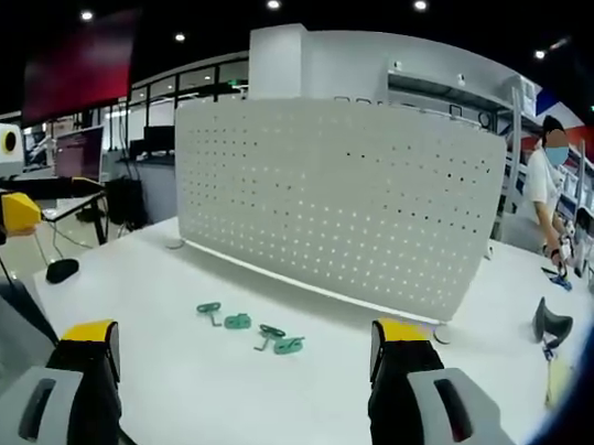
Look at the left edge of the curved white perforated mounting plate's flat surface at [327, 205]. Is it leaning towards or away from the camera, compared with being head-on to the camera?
away from the camera

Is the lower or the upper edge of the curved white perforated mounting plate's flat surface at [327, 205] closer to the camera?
the upper edge

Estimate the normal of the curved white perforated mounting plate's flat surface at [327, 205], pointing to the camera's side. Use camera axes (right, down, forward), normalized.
(-0.36, 0.30, -0.88)

